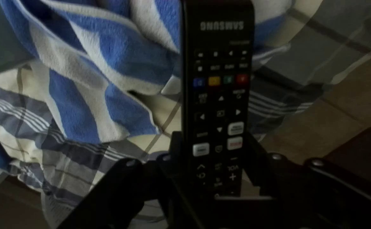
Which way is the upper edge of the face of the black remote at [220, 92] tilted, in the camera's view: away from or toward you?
Toward me

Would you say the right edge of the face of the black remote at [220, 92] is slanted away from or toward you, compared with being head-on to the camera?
Away from me

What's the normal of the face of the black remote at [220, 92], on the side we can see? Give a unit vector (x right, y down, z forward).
(0.33, 0.29, -0.90)

